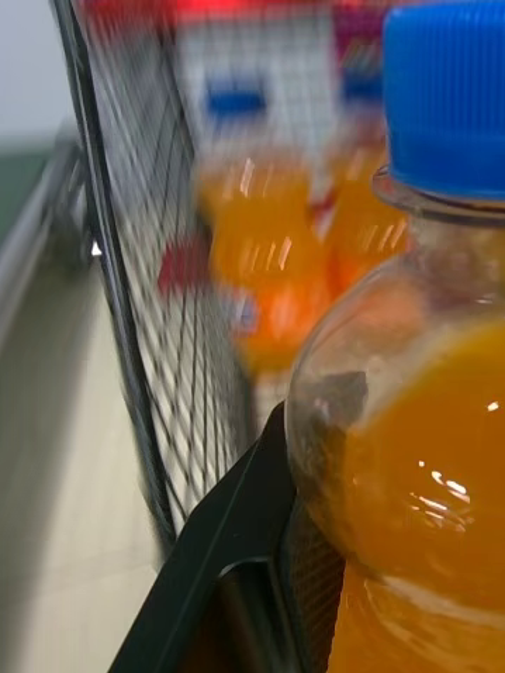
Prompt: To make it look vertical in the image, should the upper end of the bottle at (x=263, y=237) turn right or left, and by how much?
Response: Turn it 6 degrees right

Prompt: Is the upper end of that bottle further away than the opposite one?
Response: No

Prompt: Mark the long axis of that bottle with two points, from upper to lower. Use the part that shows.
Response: (x=248, y=89) and (x=278, y=373)

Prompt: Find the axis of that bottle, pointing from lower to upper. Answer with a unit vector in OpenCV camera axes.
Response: (-0.11, -0.93, -0.36)

